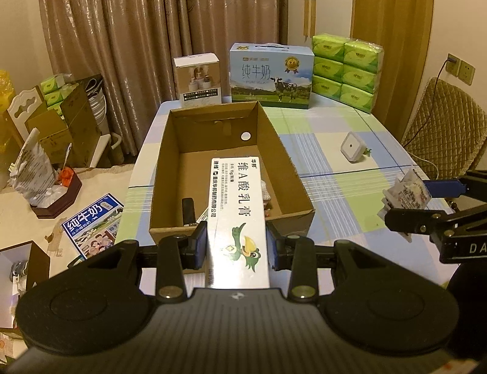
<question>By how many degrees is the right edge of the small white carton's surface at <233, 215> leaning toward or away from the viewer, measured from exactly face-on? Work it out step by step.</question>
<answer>Normal (right, down, forward): x=-0.02, y=-0.57, z=-0.82
Result: 4 deg toward the viewer</answer>
